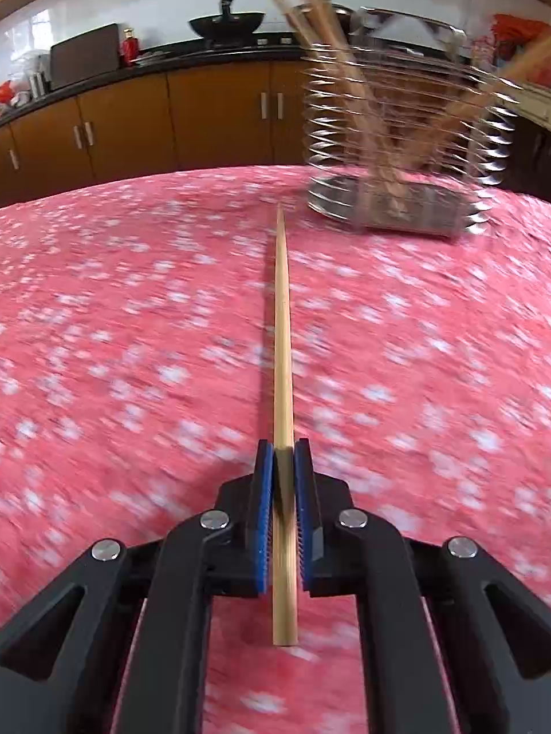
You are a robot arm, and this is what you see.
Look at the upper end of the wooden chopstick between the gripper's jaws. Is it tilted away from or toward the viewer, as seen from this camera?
away
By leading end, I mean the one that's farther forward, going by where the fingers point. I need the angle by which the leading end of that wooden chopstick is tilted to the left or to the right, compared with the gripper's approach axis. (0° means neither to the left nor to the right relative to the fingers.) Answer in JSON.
{"direction": "left", "degrees": 1}
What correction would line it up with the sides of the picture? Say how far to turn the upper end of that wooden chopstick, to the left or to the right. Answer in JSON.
{"turn": "right", "degrees": 1}
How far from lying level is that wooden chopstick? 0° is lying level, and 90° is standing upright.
1°
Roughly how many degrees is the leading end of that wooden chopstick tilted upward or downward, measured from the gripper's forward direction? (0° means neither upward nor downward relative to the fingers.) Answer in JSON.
{"direction": "up", "degrees": 34}
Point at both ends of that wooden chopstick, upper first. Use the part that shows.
(281, 205) and (286, 645)
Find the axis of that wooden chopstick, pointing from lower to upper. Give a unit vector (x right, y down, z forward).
x=0.01, y=-0.77, z=0.64
